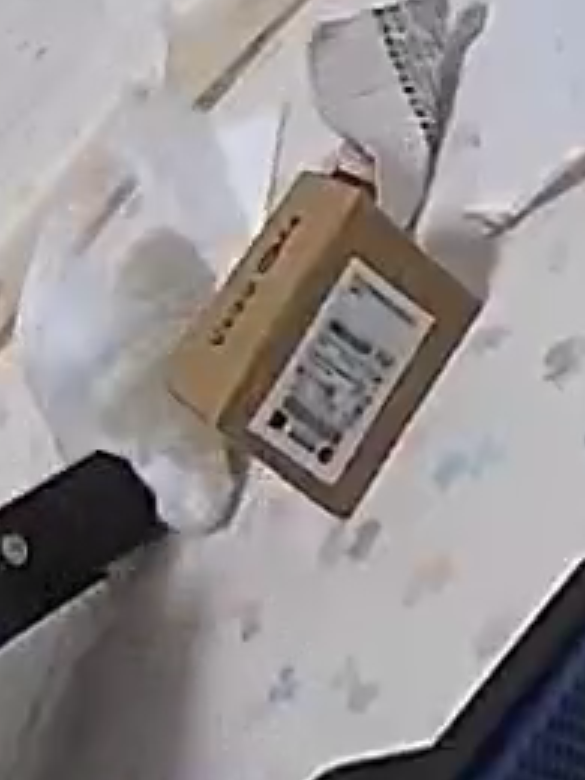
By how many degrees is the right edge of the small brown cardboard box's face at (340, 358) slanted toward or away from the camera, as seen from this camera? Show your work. Normal (right, down, forward): (0.37, 0.22, -0.90)
Result: 24° away
